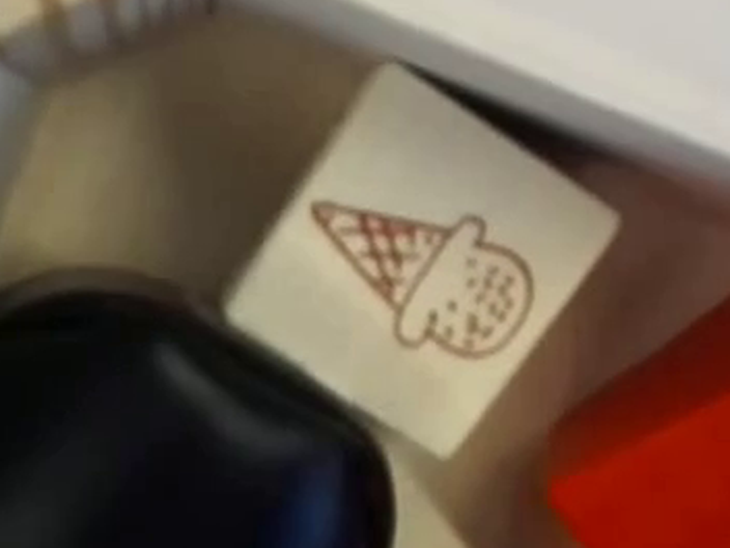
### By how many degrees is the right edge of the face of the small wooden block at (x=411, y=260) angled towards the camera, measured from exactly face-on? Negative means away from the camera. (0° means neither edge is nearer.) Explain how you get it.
Normal (right, down, forward): (0.10, 0.09, -0.99)
Result: -8

